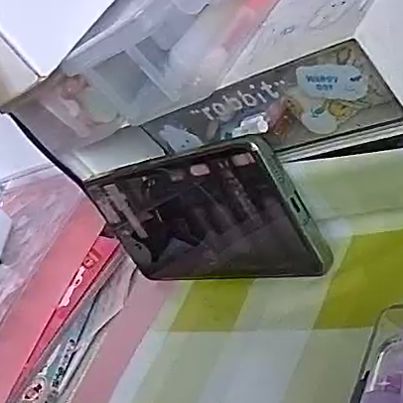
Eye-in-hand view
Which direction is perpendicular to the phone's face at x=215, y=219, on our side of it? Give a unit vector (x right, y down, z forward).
(-0.62, 0.58, -0.53)
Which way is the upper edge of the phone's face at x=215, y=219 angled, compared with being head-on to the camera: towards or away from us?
towards
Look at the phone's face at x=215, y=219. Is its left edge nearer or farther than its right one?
farther
